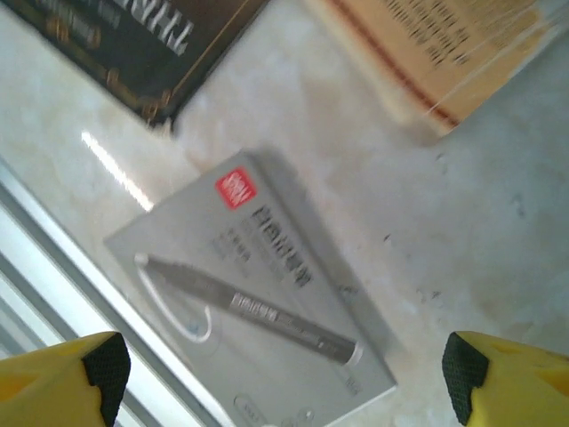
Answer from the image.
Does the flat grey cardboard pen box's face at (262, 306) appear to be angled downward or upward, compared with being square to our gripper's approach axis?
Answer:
Up.
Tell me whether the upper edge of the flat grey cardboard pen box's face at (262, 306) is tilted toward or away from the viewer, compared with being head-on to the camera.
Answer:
Toward.
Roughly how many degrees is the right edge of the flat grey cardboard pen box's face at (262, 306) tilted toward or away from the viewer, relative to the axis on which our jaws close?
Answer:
0 degrees.
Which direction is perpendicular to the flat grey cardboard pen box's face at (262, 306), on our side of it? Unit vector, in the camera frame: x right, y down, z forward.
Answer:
x=0.00, y=0.10, z=-1.00
